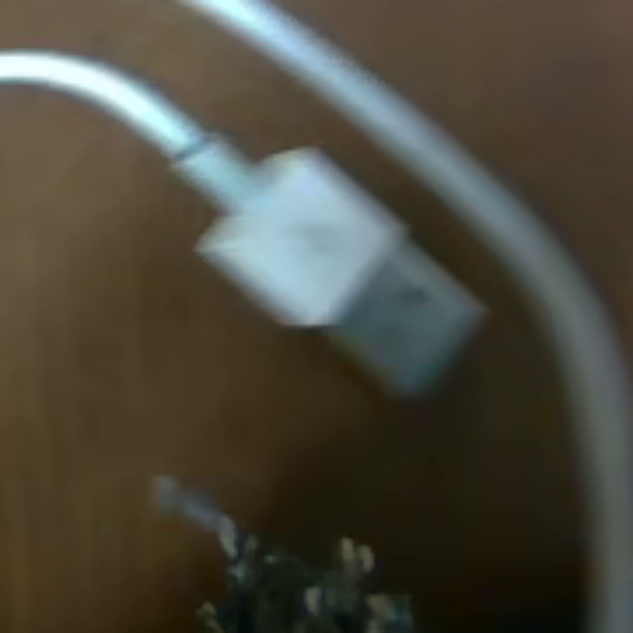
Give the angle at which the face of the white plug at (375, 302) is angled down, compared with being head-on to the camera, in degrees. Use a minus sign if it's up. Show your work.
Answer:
Normal (right, down, forward): x=0.57, y=0.13, z=-0.81
Result: 9
